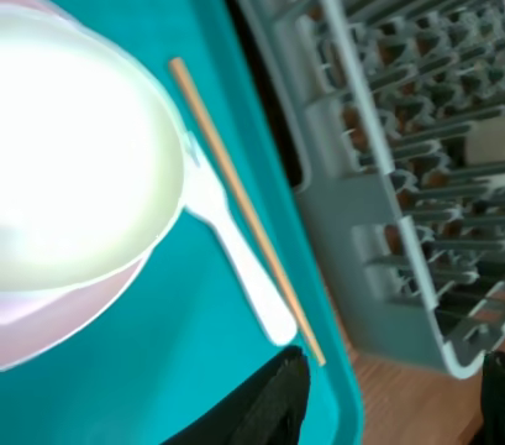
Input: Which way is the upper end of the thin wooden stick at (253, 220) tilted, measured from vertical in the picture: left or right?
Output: left
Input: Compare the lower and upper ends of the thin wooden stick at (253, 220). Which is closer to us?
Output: upper
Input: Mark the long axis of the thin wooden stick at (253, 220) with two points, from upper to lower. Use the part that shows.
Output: (174, 58) and (324, 364)
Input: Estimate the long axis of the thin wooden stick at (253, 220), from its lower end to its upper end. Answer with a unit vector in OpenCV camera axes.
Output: [-0.42, -0.89, -0.18]
